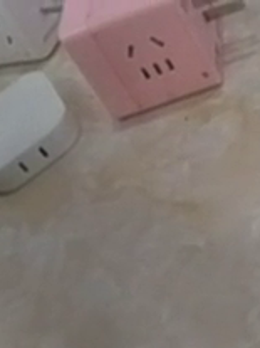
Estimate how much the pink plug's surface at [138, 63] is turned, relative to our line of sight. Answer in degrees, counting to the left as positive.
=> 5
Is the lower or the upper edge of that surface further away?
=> The lower edge.
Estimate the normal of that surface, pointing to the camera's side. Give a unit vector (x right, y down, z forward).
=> (-0.06, 0.70, -0.71)
